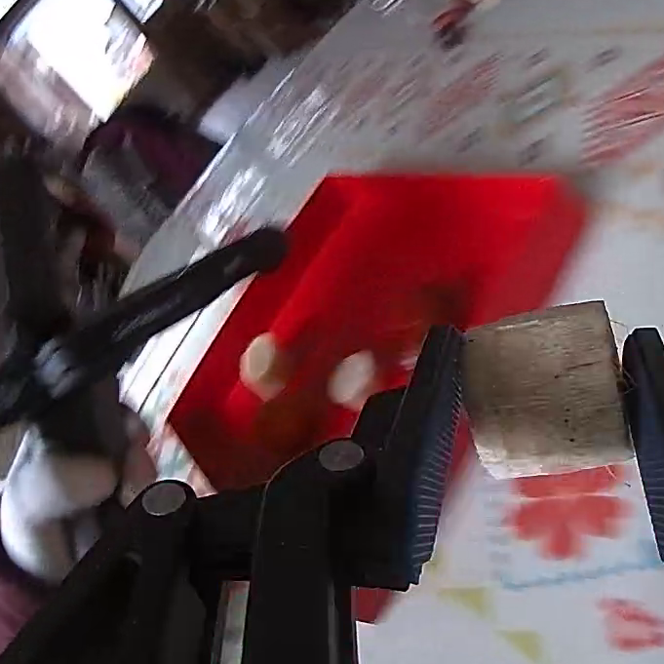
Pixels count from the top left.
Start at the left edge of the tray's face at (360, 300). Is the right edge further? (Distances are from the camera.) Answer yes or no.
no

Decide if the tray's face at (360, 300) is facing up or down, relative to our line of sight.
up

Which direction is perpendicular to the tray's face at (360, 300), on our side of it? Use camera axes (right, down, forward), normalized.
x=-0.69, y=-0.49, z=-0.53

